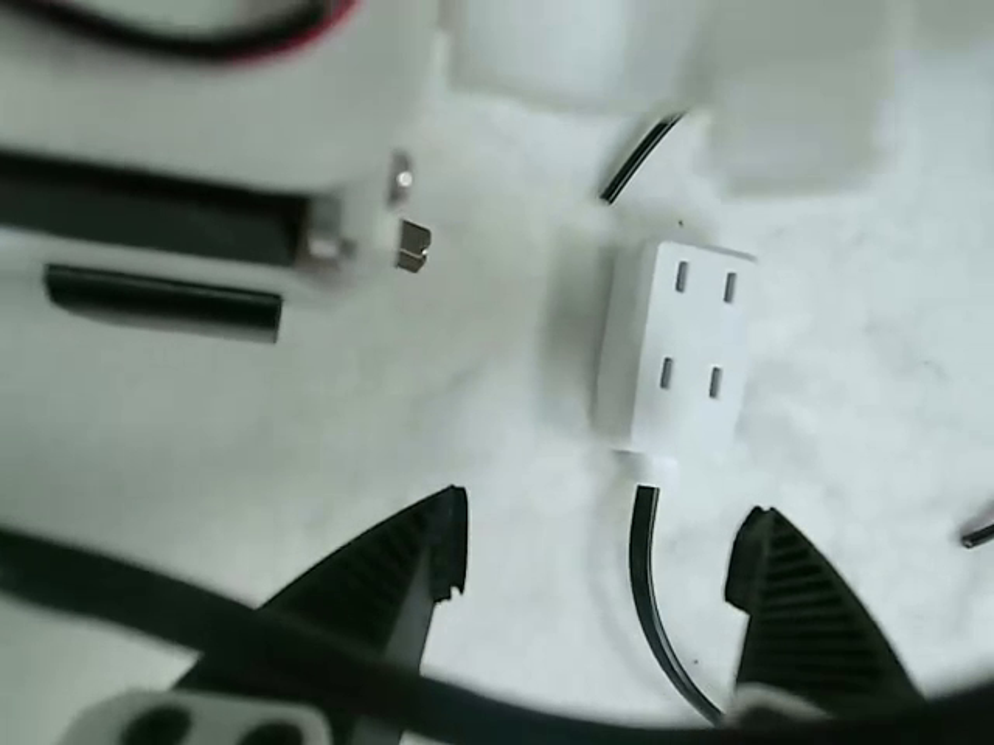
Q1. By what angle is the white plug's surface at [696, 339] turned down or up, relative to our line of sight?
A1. Down by 2°.

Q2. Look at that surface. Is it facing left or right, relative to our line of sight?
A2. Right.

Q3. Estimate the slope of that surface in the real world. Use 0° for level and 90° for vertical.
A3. 3°.

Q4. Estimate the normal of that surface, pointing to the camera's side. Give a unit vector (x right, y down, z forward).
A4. (0.30, 0.08, -0.95)

